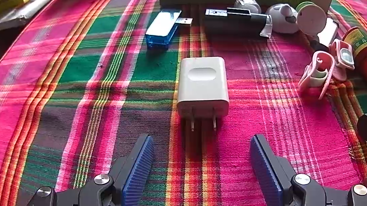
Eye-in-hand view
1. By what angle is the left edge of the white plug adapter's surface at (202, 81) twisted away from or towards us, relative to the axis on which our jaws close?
4 degrees away
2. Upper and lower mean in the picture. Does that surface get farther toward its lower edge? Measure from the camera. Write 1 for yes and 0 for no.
0
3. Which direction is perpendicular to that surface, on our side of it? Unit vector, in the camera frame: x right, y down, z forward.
x=-0.13, y=-0.58, z=-0.81
